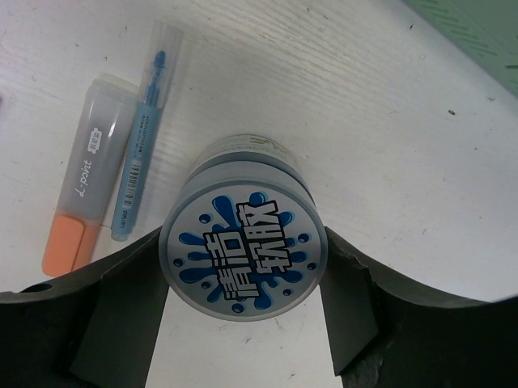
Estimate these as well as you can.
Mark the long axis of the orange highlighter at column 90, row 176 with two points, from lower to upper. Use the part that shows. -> column 58, row 276 and column 122, row 80
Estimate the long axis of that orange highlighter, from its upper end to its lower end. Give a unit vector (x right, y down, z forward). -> (-0.41, 0.89, 0.20)
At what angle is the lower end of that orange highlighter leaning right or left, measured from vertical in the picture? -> left by 18°
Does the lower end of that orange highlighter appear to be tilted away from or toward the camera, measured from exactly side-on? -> away from the camera
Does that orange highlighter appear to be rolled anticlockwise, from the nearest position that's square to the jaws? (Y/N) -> N
